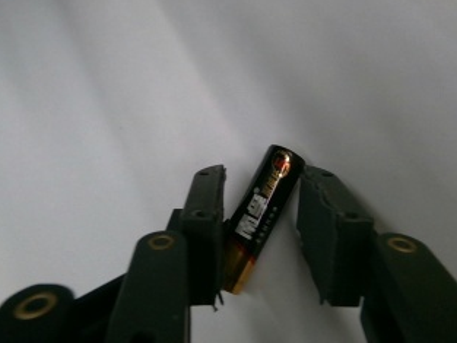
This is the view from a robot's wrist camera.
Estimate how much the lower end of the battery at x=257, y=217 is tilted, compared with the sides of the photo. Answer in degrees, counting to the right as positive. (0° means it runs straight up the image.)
-24
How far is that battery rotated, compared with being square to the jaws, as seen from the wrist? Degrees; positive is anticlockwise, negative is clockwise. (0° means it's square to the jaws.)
-27
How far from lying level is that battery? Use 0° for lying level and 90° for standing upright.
2 degrees.
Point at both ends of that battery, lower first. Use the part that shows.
x=224, y=289 and x=288, y=149
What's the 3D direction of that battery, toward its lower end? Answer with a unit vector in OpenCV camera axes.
x=-0.42, y=0.90, z=-0.10
